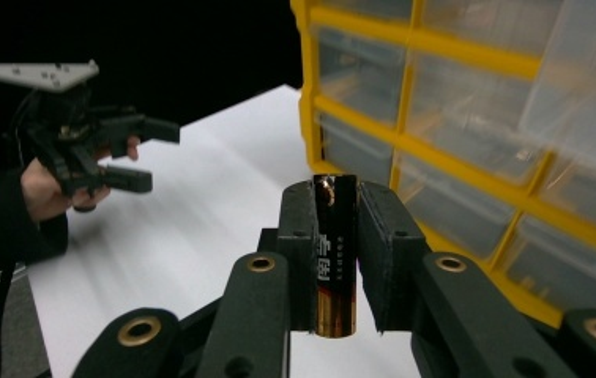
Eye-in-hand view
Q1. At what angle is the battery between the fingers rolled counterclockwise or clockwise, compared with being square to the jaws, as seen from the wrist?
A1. 0°

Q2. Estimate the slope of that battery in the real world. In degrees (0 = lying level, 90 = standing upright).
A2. 46°

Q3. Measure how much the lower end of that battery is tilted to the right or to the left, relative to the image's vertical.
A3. 0°

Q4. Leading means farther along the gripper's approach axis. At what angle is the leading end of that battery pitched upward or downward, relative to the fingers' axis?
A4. upward by 68°

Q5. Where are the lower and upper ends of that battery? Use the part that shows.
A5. 336,337 and 336,175

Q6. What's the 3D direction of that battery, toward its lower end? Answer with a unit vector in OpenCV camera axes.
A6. x=-0.01, y=1.00, z=-0.07

